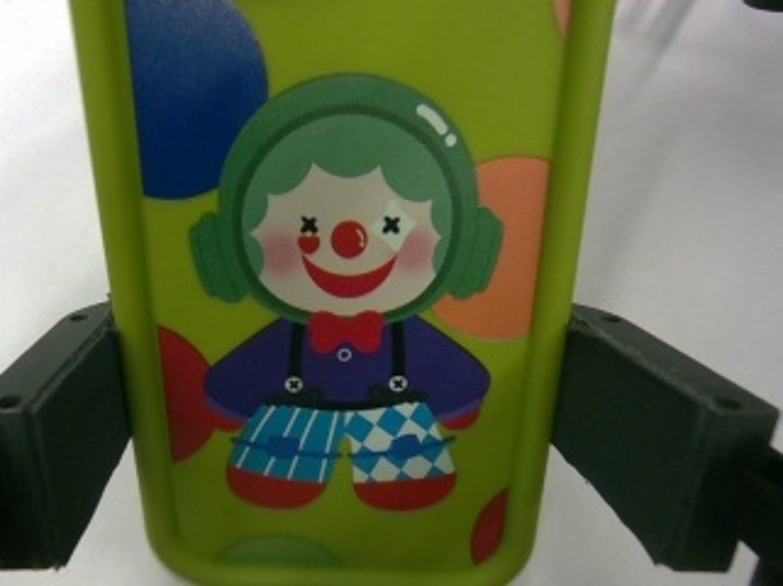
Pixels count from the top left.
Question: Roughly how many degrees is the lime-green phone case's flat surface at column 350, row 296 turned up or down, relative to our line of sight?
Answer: Down by 16°

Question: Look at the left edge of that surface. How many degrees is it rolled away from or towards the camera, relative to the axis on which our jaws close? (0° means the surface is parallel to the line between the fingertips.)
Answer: Away from the camera by 1°

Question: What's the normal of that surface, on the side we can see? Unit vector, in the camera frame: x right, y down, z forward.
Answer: (0.16, 0.27, -0.95)

